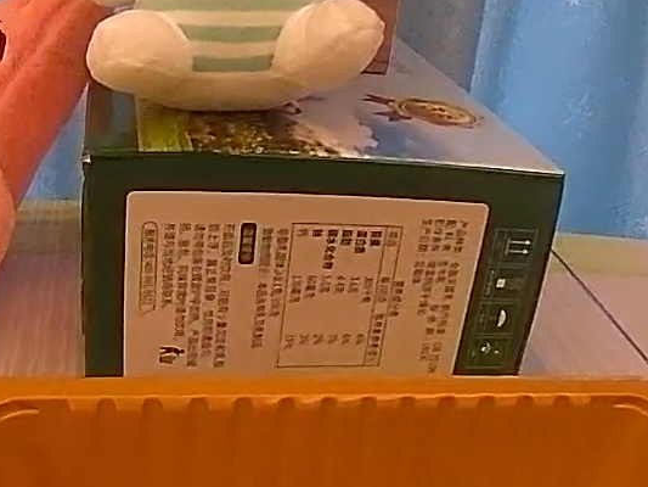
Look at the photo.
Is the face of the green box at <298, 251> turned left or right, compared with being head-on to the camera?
right
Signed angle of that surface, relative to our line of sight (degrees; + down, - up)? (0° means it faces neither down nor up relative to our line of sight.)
23
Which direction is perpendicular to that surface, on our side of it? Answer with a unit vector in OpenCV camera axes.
(0.22, 0.38, -0.90)
